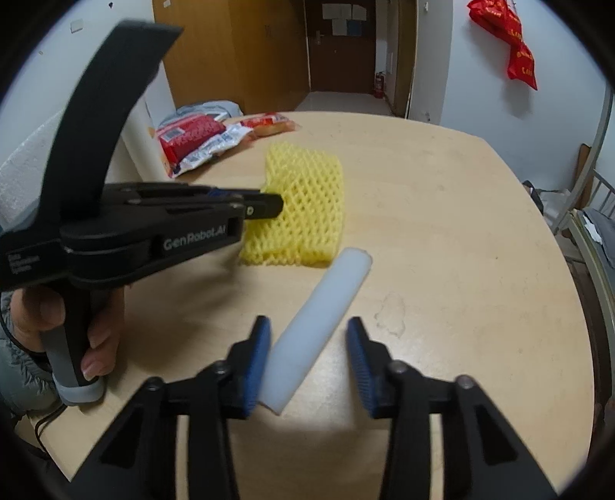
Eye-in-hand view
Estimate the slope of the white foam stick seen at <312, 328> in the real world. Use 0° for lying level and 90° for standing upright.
1 degree
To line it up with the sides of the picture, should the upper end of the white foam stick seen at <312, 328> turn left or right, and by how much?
Turn it 32 degrees left
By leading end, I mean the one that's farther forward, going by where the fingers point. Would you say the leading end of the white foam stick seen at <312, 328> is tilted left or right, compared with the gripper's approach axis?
Right
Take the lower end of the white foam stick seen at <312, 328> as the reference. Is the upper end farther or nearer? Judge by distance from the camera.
Farther
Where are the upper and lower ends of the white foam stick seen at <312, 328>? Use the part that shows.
<359, 248> and <262, 404>
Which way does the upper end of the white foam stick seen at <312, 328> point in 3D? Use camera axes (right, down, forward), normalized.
[0.51, -0.69, 0.51]
